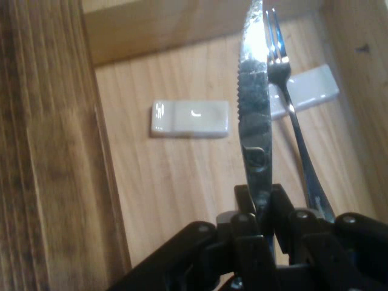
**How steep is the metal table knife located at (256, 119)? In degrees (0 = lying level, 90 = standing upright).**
20 degrees

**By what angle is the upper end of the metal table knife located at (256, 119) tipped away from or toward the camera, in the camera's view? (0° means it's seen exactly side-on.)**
Toward the camera by 6 degrees

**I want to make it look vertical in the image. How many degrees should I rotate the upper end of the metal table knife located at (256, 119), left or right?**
Turn it right by 2 degrees

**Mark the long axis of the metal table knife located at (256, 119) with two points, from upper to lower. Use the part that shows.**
(251, 0) and (261, 233)

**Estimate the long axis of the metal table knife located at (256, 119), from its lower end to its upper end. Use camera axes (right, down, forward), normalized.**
(-0.07, -0.99, -0.15)

